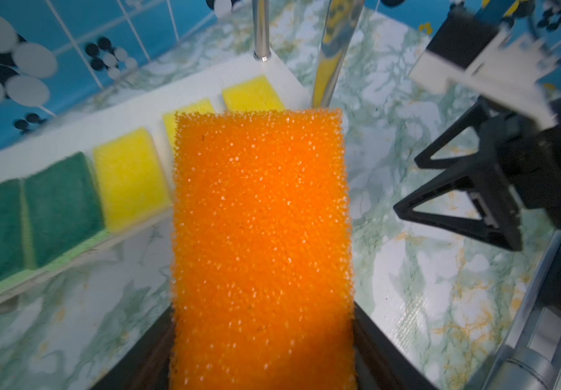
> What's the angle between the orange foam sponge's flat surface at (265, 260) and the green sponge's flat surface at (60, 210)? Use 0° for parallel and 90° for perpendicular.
21 degrees.
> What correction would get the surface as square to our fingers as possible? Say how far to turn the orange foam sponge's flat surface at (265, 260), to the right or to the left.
Turn it to the right by 1 degree.
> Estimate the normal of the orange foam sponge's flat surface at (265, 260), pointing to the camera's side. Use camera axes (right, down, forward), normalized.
x=0.08, y=-0.06, z=-0.99
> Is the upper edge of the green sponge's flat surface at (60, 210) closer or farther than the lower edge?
Farther.
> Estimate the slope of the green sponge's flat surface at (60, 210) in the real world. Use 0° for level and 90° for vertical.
0 degrees.
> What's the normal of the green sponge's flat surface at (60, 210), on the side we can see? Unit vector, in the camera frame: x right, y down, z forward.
x=0.02, y=-0.40, z=-0.91
